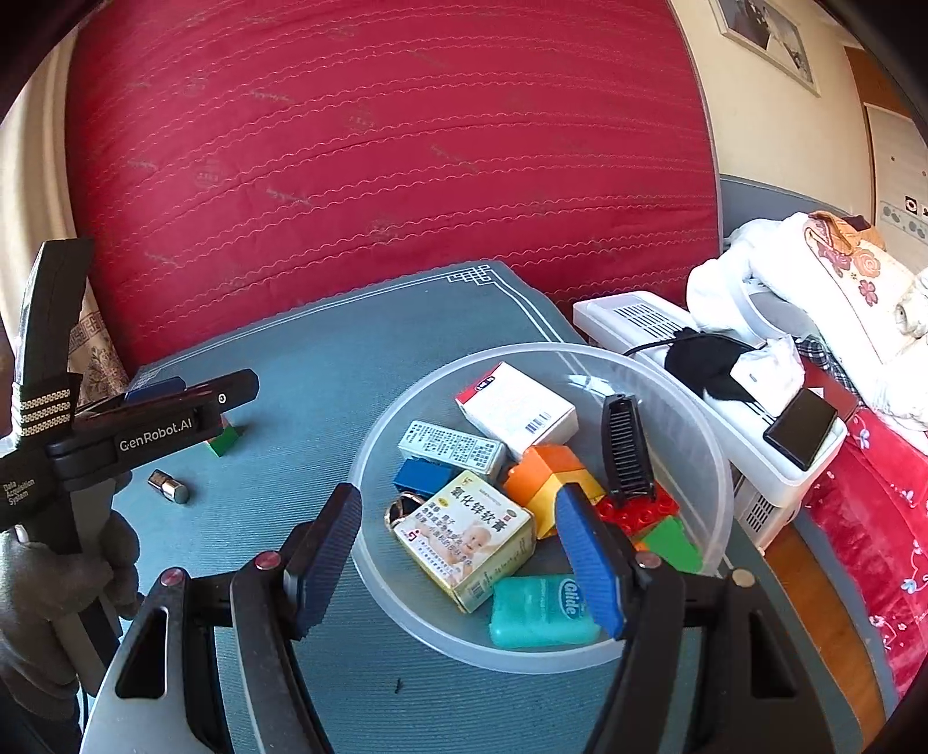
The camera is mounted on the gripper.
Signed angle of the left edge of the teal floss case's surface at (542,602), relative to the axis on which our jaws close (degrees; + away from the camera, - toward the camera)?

7

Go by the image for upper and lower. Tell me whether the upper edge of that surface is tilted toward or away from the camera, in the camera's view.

away from the camera

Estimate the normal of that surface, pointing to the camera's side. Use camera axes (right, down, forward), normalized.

[-0.12, -0.96, -0.24]

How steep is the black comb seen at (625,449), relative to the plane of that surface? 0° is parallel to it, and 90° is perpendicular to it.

12 degrees

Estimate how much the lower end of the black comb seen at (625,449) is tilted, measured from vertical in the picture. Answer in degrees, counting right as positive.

7

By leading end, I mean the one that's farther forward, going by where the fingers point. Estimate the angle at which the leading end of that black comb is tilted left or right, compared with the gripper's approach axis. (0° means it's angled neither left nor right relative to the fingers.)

18 degrees right

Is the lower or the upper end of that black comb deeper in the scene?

the upper end

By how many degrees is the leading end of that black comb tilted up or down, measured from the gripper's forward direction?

17 degrees up

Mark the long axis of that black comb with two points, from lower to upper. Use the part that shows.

(631,504) and (617,393)

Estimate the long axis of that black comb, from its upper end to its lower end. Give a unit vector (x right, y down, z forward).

[-0.28, 0.45, -0.85]

